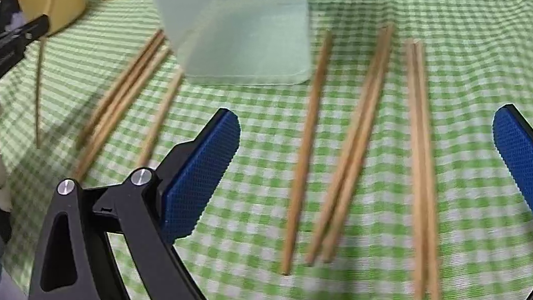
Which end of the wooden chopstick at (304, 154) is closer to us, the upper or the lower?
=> the lower end
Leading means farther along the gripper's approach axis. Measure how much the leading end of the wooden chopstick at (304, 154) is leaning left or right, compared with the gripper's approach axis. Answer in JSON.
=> {"direction": "right", "degrees": 1}
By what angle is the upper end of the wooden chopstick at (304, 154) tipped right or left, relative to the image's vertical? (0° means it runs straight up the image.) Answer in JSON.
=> {"direction": "right", "degrees": 10}
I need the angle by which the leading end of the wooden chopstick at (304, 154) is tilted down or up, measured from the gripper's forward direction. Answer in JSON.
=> {"direction": "up", "degrees": 16}
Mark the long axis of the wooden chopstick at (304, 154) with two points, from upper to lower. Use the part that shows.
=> (328, 31) and (285, 275)
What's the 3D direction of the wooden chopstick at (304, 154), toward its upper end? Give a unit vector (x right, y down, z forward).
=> (0.24, -0.81, 0.54)
